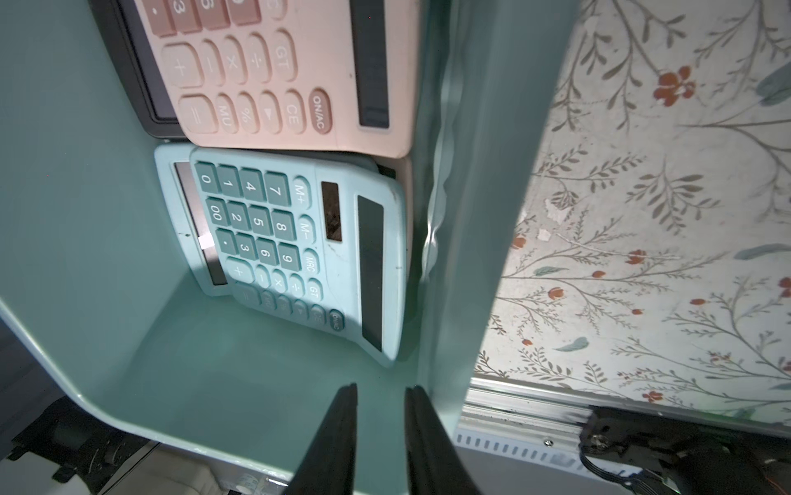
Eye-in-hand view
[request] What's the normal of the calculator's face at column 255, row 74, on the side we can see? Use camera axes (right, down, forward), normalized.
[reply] x=-0.29, y=0.49, z=-0.82
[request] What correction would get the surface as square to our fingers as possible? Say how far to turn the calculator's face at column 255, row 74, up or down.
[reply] turn it up by 4 degrees
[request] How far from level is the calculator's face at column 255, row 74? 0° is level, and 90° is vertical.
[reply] 7 degrees
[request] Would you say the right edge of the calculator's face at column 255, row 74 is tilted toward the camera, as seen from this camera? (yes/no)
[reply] yes
